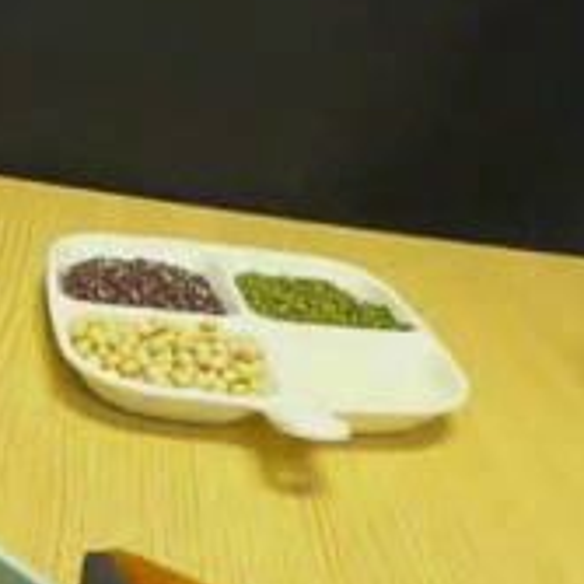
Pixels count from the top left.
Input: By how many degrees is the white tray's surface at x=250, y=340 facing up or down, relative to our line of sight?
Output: 66° up
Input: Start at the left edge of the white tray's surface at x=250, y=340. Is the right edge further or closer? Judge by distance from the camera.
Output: further
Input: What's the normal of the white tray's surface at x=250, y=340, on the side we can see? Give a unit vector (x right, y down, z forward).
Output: x=0.25, y=-0.90, z=-0.35
